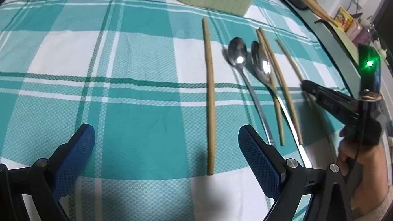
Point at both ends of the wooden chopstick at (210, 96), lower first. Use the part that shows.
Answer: (210, 175) and (204, 18)
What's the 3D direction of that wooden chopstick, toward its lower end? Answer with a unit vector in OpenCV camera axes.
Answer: x=-0.02, y=0.88, z=-0.47
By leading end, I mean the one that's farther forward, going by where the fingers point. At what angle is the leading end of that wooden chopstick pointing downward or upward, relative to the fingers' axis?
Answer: 36 degrees up
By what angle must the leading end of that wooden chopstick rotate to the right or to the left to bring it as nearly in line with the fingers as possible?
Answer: turn it 8 degrees left
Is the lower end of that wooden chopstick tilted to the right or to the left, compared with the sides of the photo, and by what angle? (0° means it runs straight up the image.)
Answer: 2 degrees right
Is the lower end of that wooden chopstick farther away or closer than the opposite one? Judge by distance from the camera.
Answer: closer
